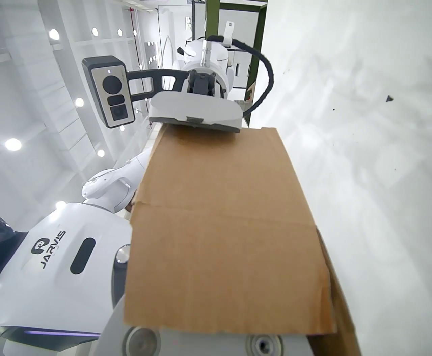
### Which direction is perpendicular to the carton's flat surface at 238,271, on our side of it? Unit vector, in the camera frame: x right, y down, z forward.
[0.06, -0.47, -0.88]

